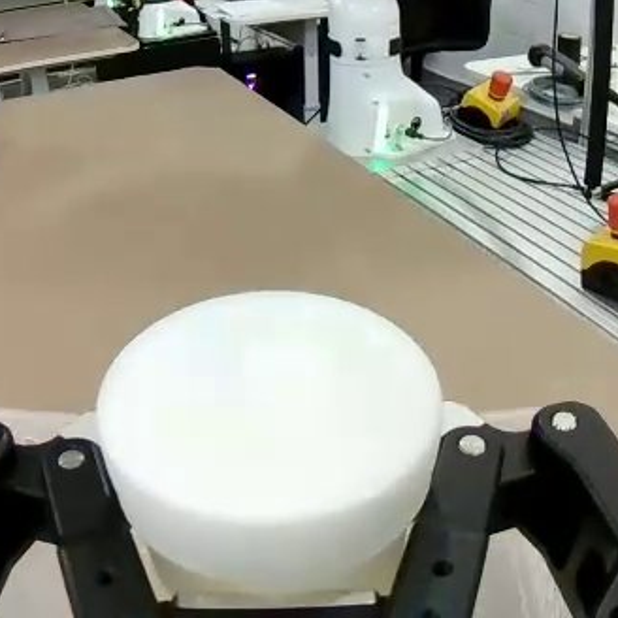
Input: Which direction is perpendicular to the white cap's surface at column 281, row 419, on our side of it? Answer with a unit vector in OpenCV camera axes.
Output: [-0.06, -0.80, -0.59]
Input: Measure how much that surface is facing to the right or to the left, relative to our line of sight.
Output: 7 deg to the left.
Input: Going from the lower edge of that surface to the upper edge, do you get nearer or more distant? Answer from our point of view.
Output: More distant.
